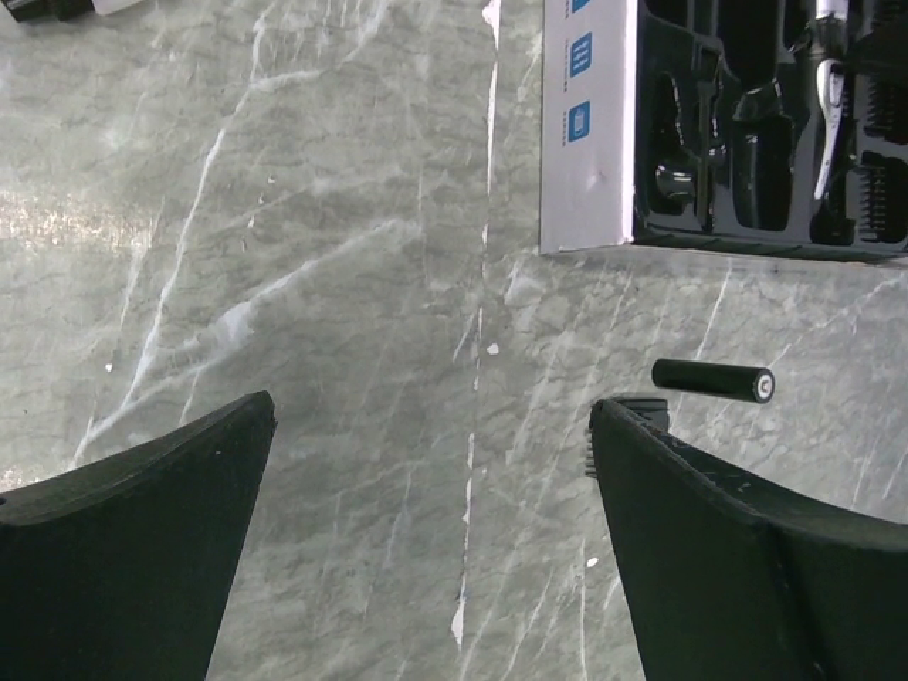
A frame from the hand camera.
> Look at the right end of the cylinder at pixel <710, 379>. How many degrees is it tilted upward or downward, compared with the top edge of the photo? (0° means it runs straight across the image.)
down by 8 degrees
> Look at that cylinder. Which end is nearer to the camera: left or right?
right
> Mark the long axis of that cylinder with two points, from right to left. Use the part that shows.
<774, 388> and <652, 371>
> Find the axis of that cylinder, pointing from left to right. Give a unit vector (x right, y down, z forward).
(0.44, 0.06, -0.90)
